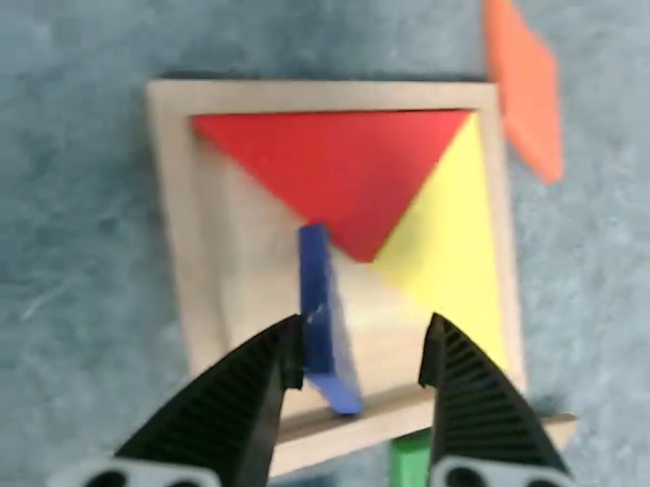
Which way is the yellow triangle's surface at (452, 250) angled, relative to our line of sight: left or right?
Right

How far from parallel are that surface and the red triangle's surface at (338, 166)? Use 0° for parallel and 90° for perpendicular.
1°

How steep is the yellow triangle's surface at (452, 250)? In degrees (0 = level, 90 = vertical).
1°

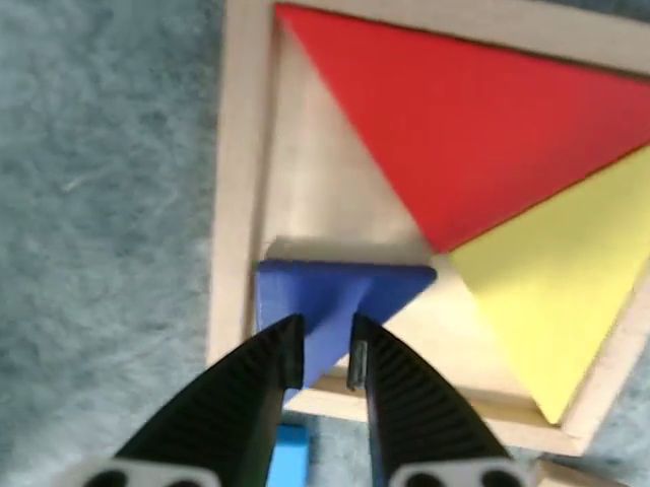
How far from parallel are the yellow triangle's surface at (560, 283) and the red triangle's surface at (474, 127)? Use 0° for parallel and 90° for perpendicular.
1°

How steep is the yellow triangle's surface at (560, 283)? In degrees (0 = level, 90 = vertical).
1°

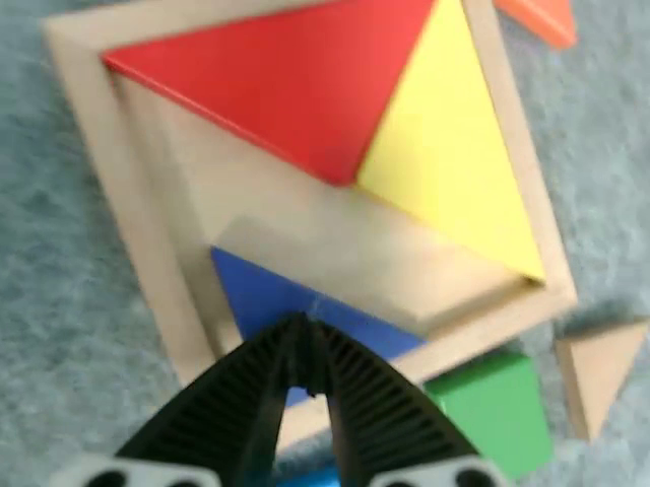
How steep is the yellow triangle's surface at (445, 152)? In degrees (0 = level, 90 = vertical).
2°

